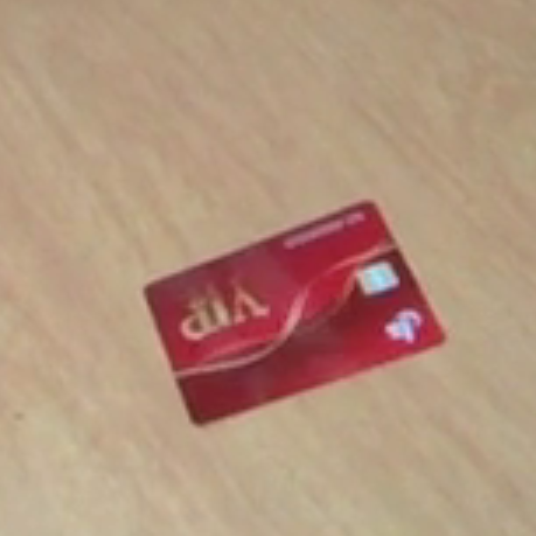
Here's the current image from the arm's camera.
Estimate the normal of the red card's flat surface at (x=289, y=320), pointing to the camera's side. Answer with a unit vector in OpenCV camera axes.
[-0.26, -0.33, -0.91]
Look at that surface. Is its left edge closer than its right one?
nope
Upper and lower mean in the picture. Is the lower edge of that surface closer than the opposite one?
yep
